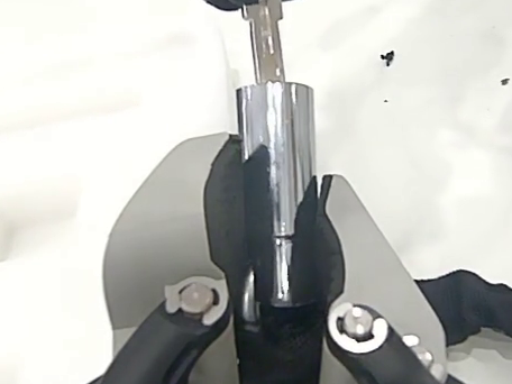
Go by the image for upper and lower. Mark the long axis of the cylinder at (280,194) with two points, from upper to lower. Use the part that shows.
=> (275,81) and (284,307)
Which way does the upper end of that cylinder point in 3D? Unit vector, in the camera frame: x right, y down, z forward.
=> x=-0.03, y=-0.99, z=0.15
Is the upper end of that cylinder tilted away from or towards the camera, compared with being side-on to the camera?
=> away
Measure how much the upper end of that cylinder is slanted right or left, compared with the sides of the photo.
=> 2 deg left
